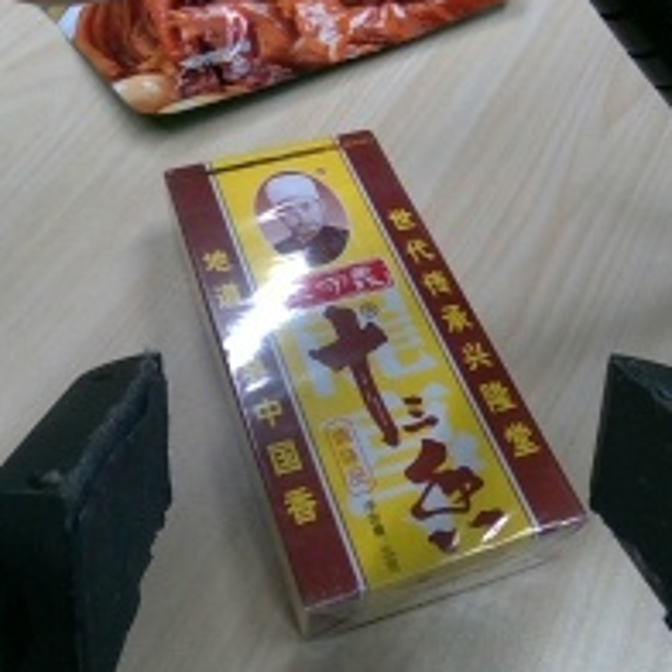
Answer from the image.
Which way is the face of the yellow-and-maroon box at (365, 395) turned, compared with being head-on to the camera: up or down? up
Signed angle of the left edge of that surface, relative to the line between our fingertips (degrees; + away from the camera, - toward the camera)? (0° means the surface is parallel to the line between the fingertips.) -2
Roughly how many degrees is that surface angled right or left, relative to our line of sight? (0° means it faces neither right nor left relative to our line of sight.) right by 6°
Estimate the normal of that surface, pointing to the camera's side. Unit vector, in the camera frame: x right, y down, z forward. (0.05, -0.58, -0.81)
